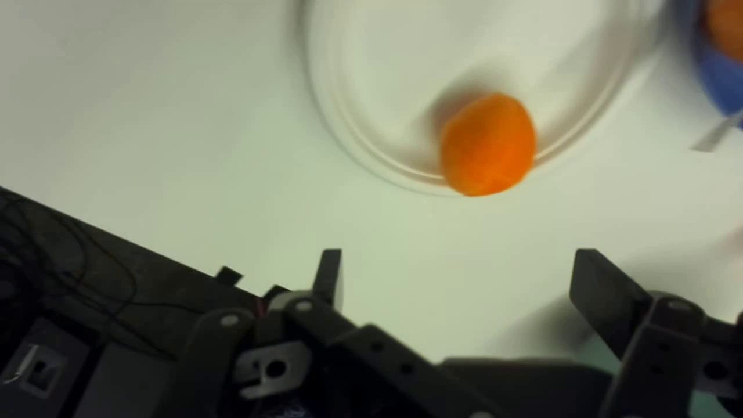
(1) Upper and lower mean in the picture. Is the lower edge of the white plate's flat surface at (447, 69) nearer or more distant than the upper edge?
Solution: more distant
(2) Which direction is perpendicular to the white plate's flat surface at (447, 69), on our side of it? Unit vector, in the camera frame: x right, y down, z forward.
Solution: (0.04, 0.63, -0.77)
